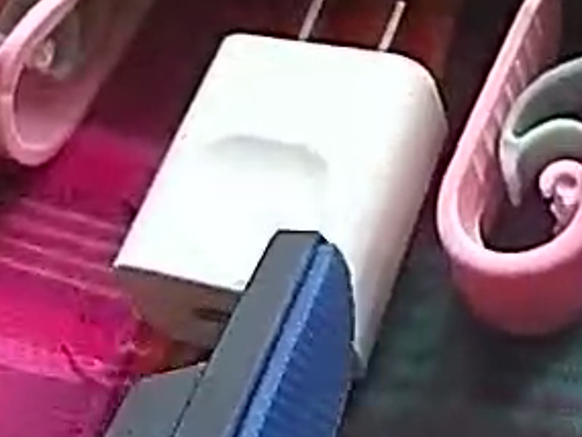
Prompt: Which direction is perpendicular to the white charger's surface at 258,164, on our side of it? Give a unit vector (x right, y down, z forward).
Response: (-0.25, -0.53, -0.81)

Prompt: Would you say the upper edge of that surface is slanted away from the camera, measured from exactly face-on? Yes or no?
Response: yes

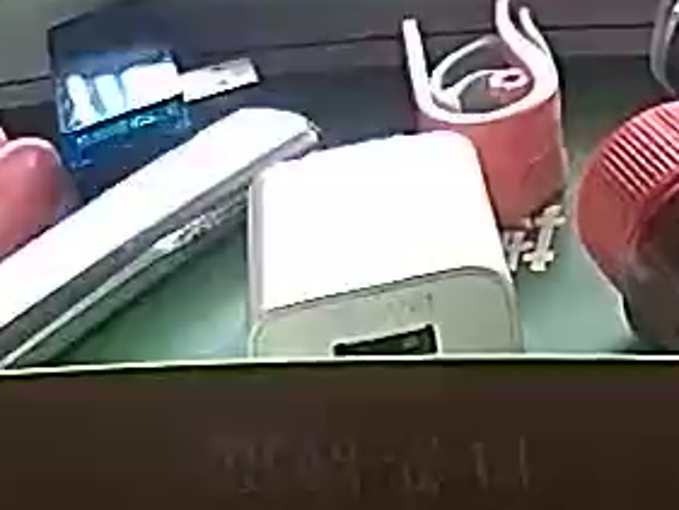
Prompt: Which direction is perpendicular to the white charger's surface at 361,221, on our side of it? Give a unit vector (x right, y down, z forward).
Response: (-0.16, -0.85, -0.50)

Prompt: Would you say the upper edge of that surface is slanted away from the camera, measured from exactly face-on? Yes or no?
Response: yes

